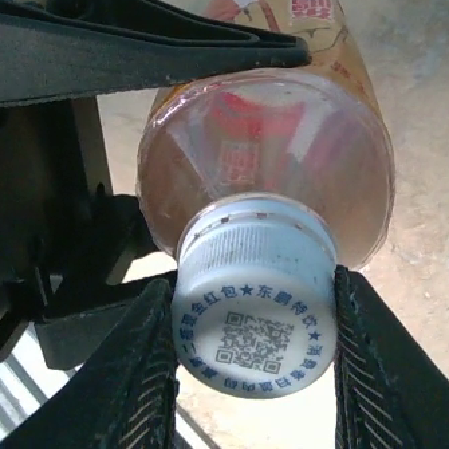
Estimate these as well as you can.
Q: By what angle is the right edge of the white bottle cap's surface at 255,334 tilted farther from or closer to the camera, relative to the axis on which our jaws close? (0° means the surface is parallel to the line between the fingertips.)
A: Closer by 4°.
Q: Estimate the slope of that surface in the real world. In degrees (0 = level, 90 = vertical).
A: 34°.
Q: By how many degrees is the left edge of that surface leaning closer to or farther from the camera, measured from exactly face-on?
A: Farther by 6°.
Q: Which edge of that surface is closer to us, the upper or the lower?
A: Upper.
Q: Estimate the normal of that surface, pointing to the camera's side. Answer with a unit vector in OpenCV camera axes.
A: x=-0.13, y=0.53, z=-0.84
